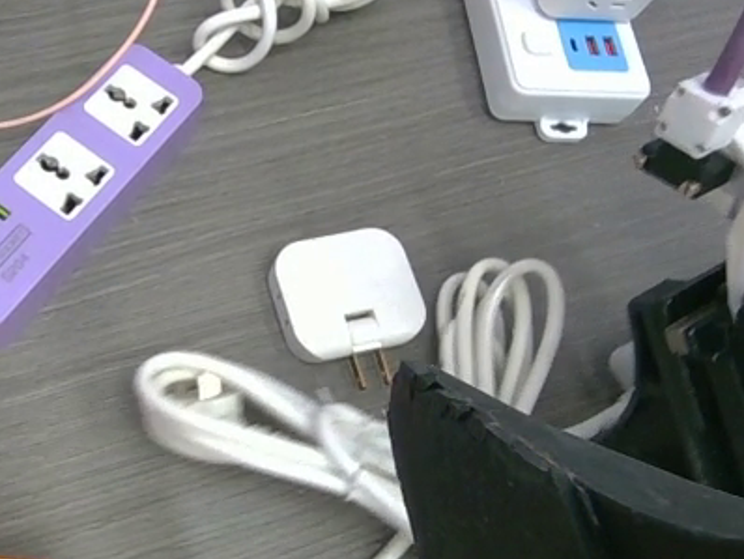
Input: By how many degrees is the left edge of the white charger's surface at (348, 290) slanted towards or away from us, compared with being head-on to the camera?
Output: 18 deg towards.
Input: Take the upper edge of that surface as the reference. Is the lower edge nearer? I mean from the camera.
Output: Yes.
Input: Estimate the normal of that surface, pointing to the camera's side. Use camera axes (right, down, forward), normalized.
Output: (0.32, -0.36, -0.88)
